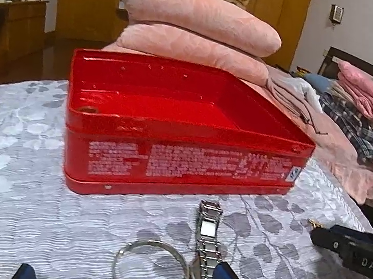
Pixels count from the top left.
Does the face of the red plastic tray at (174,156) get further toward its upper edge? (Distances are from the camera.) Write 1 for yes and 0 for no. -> 0
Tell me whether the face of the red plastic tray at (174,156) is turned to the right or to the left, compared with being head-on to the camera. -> right
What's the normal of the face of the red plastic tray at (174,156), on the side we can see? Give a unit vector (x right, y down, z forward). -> (0.33, 0.52, -0.78)
